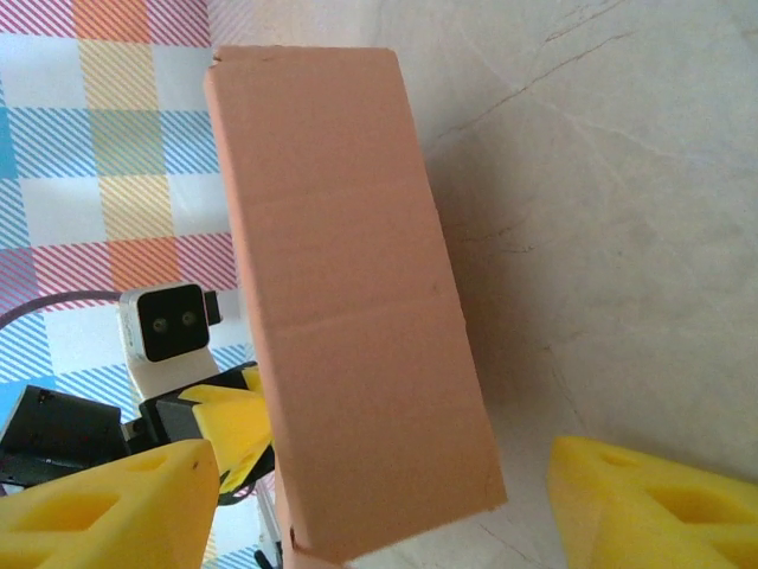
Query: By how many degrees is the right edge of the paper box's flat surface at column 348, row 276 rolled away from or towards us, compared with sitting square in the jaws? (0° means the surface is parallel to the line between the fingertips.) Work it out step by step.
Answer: Normal (right, down, forward): (0.16, -0.18, -0.97)
Line between the fingertips: (1.00, -0.01, 0.00)
Result: Away from us by 9°.
